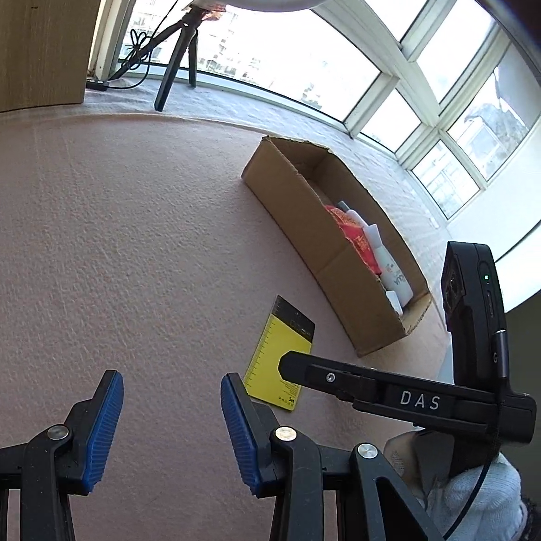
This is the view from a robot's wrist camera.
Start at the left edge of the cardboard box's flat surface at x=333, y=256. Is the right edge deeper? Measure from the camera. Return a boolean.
false

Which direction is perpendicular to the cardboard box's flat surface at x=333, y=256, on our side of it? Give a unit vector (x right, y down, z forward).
x=-0.68, y=0.26, z=-0.69

